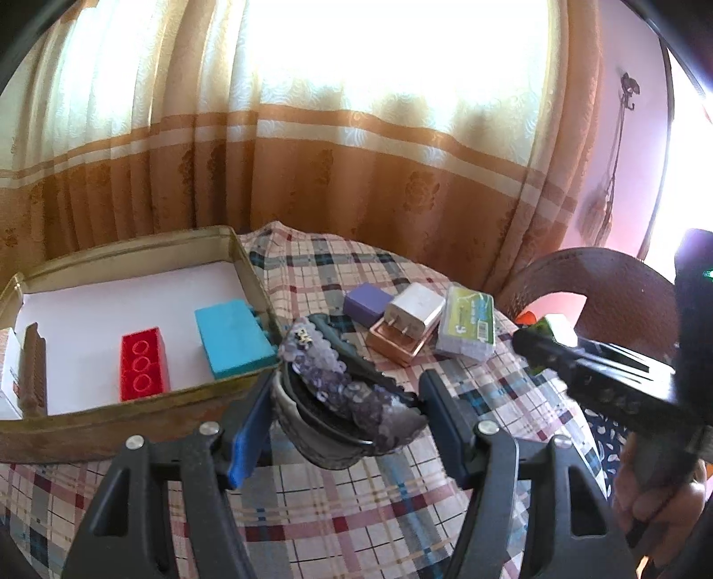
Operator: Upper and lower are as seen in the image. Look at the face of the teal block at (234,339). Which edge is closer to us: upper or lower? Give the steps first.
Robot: Normal (right, down, forward): [0.17, -0.85, -0.50]
Result: lower
